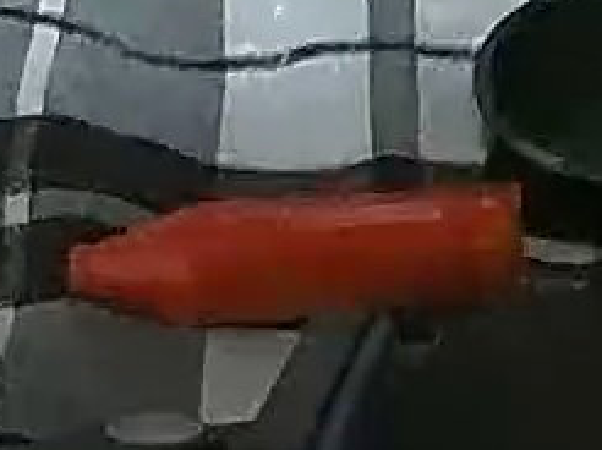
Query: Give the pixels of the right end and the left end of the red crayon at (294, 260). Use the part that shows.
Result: (525, 235) and (64, 282)
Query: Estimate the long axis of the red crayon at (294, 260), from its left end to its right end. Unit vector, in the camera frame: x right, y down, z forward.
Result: x=0.99, y=-0.11, z=-0.04
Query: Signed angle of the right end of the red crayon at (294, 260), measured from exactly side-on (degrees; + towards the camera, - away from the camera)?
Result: 2
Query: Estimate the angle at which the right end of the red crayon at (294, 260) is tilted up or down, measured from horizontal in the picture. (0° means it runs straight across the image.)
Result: up by 6 deg
